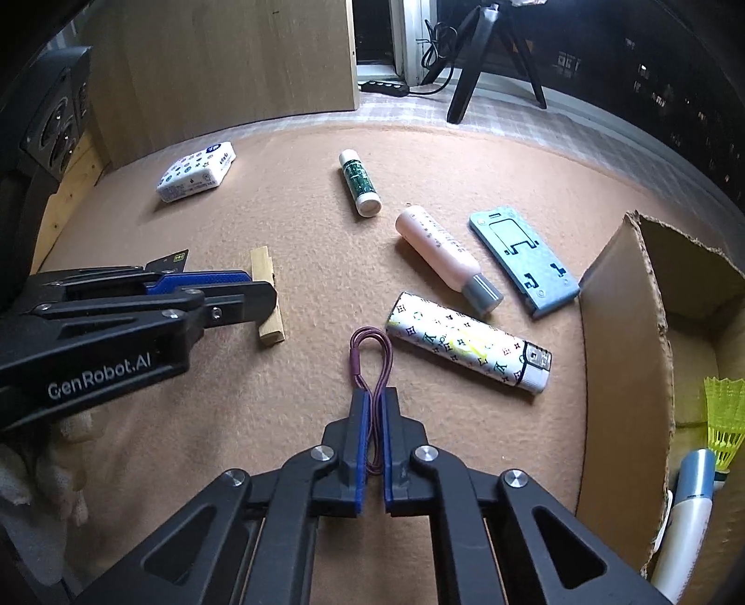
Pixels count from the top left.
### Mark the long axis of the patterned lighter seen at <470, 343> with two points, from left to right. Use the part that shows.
<391, 309> and <549, 378>

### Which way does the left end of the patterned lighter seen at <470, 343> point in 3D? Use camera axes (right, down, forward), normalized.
[-0.88, -0.37, 0.30]

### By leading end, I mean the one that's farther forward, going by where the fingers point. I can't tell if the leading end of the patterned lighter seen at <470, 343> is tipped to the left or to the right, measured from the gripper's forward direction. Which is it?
Left.

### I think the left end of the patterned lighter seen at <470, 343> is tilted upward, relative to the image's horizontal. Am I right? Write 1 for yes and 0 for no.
1

